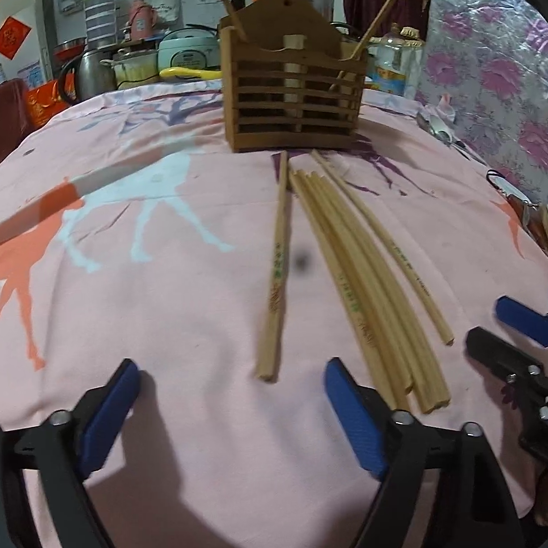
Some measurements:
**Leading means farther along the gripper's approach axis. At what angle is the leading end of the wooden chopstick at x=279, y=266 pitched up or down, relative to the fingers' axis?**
up by 37 degrees

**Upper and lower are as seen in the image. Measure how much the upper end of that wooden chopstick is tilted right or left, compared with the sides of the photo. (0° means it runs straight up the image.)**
right by 4 degrees

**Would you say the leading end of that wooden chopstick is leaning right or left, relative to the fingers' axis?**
right

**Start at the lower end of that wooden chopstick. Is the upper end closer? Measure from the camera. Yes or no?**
no

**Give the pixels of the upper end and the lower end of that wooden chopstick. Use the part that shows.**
x=285, y=151 and x=267, y=381

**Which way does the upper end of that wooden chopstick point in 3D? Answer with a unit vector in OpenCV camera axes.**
[0.07, -0.74, 0.67]

